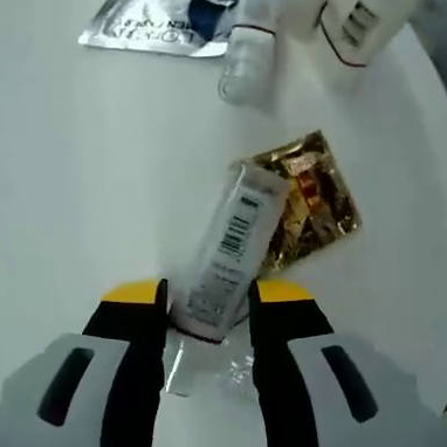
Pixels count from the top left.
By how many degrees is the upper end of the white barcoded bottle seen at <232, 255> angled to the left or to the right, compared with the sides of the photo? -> to the right by 24 degrees
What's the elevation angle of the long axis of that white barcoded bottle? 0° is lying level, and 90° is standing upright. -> 3 degrees
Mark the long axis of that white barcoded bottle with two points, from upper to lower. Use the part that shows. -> <267, 170> and <193, 336>
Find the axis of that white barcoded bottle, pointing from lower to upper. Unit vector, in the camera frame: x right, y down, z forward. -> x=0.39, y=-0.92, z=0.00
